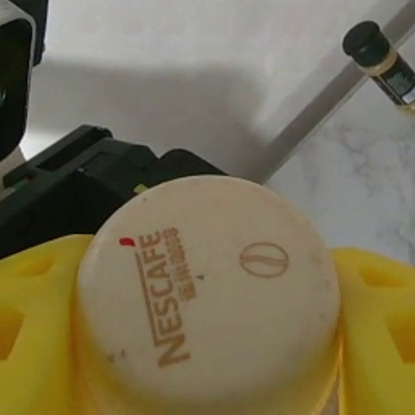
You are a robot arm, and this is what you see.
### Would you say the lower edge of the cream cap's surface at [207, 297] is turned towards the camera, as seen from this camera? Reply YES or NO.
YES

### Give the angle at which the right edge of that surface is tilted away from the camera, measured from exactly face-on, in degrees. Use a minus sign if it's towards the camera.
0

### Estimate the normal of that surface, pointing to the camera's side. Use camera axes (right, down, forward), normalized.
(0.00, -0.64, -0.77)

